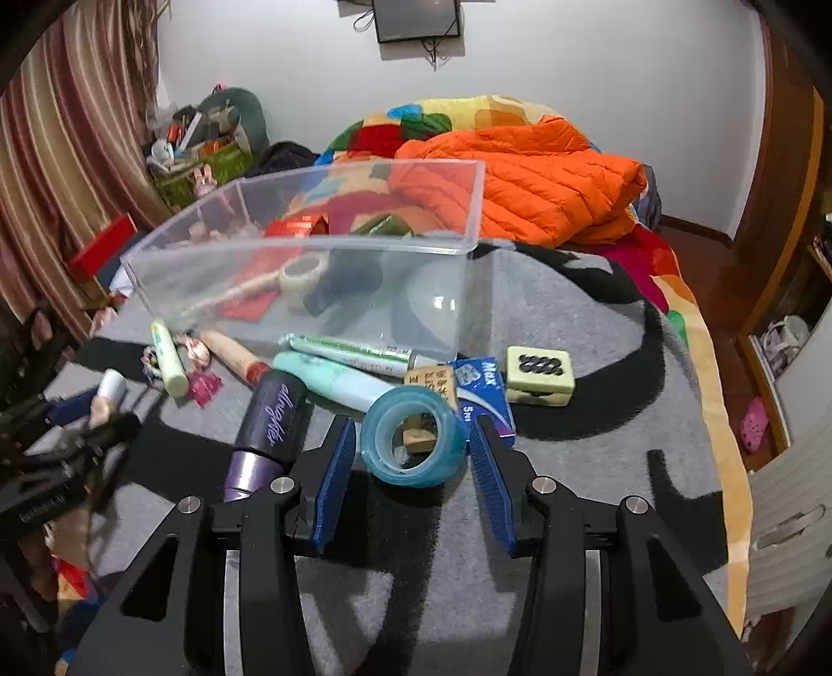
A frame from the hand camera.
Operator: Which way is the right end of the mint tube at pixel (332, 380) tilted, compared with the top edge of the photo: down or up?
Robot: down
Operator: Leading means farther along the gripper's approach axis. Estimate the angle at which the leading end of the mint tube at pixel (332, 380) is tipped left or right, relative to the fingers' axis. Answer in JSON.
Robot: {"direction": "left", "degrees": 64}
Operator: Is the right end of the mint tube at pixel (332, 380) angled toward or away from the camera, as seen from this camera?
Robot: toward
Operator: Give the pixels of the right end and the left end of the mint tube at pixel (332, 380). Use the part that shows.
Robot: (390, 405) and (275, 354)
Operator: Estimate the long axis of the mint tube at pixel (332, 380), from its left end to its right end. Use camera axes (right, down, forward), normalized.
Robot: x=0.89, y=0.28, z=-0.36
